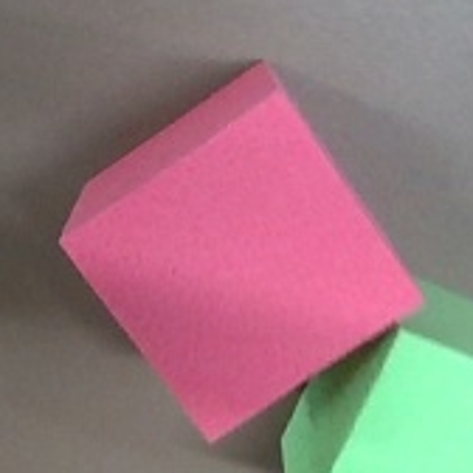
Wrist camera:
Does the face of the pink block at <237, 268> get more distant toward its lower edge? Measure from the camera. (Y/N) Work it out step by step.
Normal (right, down, forward): (-0.01, 0.26, -0.97)
Result: Y
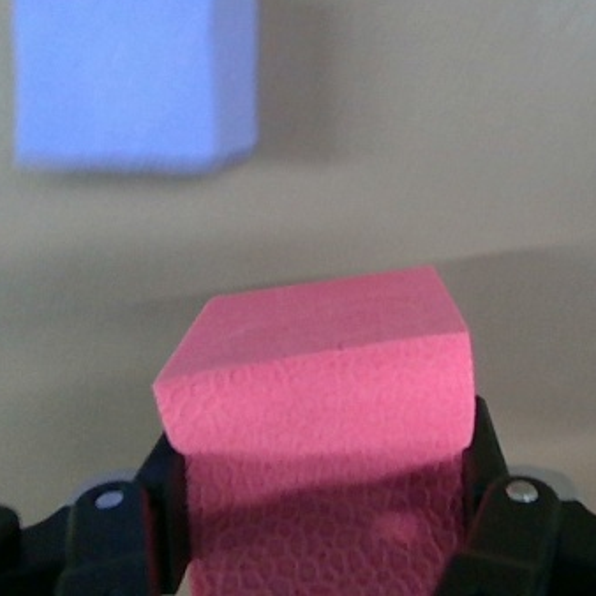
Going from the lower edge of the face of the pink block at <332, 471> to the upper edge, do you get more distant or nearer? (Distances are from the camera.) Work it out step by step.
Normal (right, down, forward): (-0.08, 0.18, -0.98)
Result: nearer
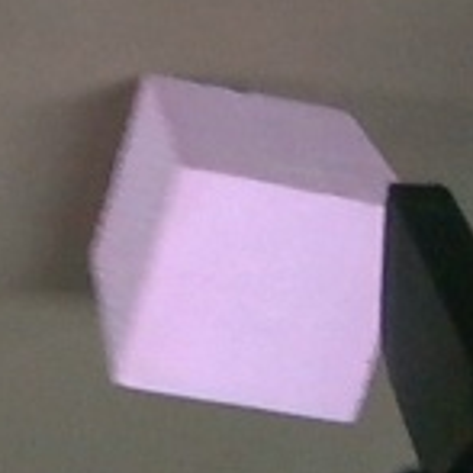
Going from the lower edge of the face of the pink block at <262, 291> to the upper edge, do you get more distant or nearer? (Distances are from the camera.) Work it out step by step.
Normal (right, down, forward): (0.18, 0.50, -0.85)
Result: nearer
